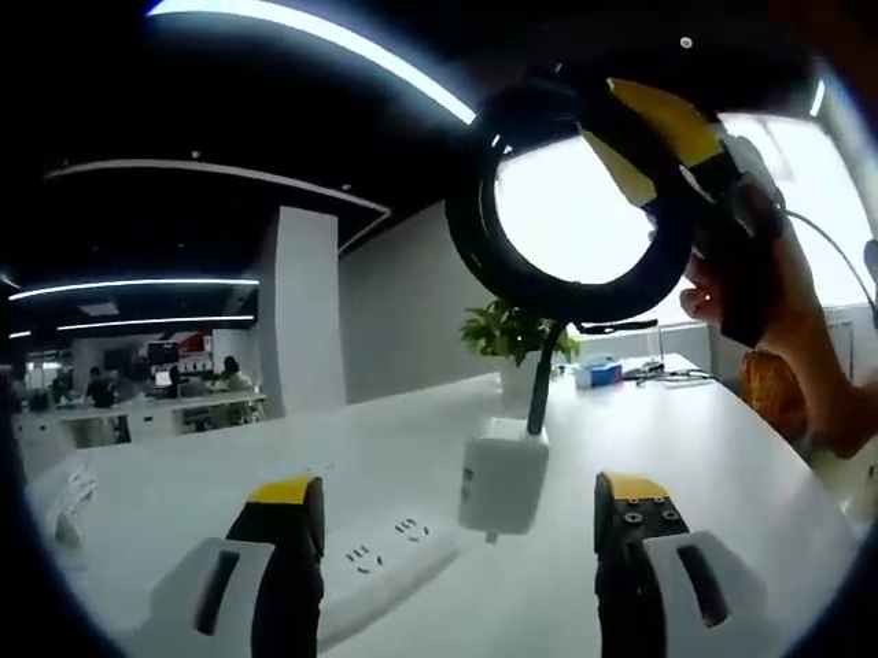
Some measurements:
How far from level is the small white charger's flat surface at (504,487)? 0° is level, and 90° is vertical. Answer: 87 degrees.
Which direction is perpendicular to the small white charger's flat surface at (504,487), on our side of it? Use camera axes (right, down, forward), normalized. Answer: [-0.27, -0.10, -0.96]
